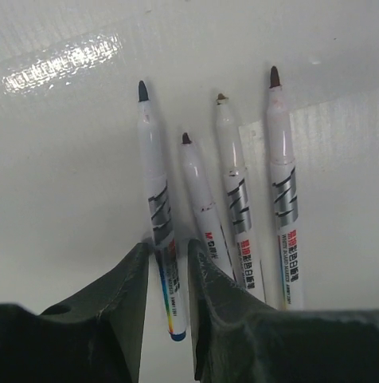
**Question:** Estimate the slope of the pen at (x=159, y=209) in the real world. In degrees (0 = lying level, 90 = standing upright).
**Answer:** 7 deg

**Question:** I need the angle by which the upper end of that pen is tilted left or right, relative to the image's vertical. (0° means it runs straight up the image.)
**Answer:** left by 8 deg

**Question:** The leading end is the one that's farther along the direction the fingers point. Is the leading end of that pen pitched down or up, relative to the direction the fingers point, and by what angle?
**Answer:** up by 65 deg

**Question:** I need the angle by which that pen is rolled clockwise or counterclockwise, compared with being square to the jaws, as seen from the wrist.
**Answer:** counterclockwise by 7 deg

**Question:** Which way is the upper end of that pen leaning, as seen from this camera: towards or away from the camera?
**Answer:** towards

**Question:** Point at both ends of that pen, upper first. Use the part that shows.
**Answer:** (x=141, y=80) and (x=178, y=340)

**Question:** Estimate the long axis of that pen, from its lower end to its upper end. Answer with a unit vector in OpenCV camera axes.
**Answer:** [-0.09, -0.92, -0.37]

